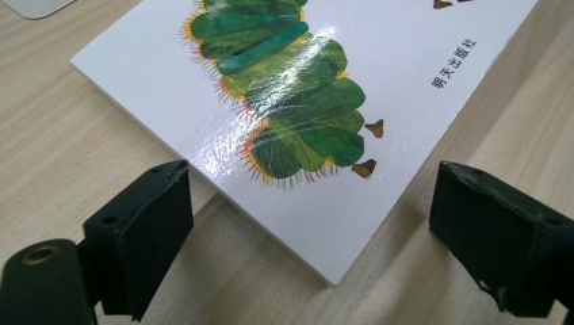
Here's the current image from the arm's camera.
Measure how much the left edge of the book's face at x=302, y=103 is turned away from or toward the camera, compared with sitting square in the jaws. 2 degrees away
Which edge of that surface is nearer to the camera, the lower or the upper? lower
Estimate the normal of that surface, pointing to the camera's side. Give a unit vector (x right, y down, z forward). x=-0.03, y=-0.36, z=-0.93
